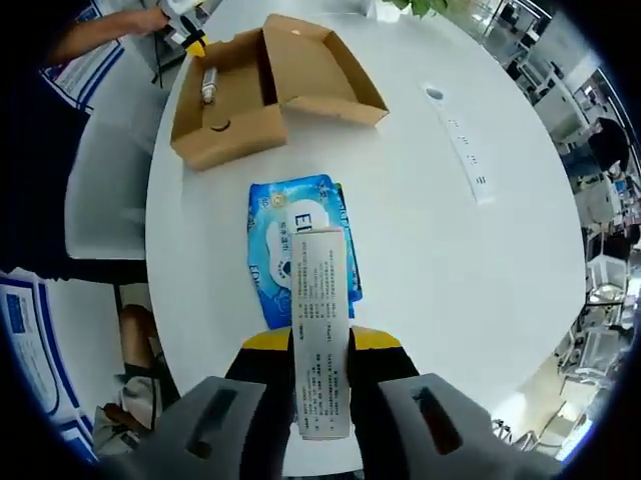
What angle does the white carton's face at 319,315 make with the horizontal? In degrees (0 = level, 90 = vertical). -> 13°
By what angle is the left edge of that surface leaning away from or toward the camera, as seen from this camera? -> away by 8°
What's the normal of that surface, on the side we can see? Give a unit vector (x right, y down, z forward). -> [-0.14, -0.32, -0.94]
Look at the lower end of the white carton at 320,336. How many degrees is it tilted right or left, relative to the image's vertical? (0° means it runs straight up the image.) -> right by 2°
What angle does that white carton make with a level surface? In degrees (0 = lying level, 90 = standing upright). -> 10°
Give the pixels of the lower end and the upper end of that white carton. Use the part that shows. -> 324,439 and 316,230
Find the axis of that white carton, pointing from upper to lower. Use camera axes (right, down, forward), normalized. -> [0.03, 0.95, -0.32]
